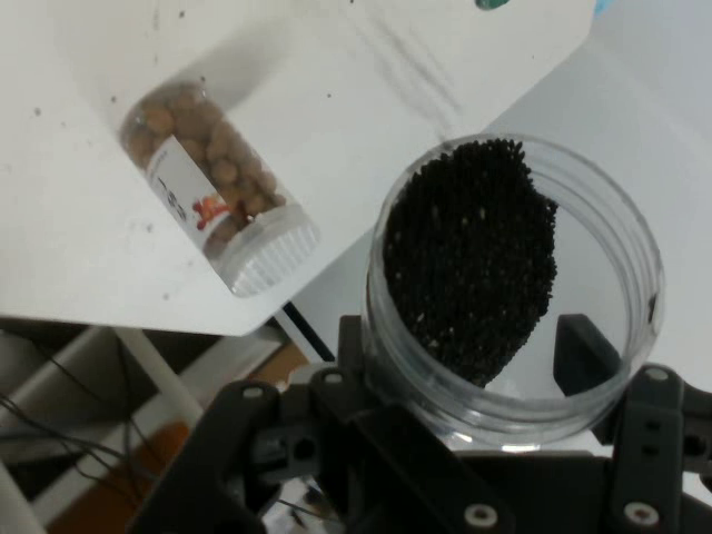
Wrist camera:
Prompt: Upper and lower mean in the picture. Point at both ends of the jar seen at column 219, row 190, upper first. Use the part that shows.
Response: column 148, row 94 and column 284, row 277

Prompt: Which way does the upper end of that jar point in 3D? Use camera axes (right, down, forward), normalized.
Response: [-0.59, -0.77, 0.23]

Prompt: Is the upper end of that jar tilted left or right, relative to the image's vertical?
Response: Left

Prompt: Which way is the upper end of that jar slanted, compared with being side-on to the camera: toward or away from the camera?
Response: Away

